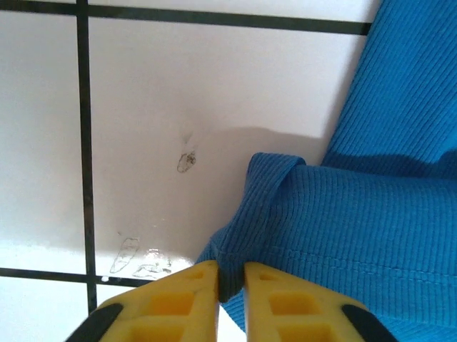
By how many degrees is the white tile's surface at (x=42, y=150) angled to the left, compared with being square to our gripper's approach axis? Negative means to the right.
2
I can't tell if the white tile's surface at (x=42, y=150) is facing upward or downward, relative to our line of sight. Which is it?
Down
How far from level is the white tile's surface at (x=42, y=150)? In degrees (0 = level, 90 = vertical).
0°
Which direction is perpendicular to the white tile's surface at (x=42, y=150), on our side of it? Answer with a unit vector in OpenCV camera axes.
[-0.03, 0.20, -0.98]
